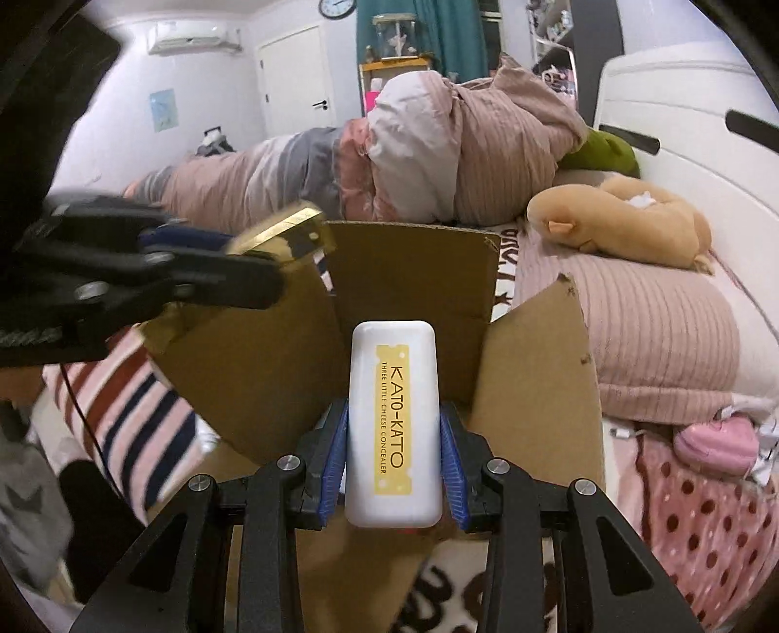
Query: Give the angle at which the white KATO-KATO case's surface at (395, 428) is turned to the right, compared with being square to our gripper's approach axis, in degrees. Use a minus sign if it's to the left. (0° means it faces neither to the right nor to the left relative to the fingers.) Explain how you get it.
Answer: Normal (right, down, forward): (-0.08, -0.53, -0.85)
Fingers: (0.00, -0.21, 0.98)
Result: -7
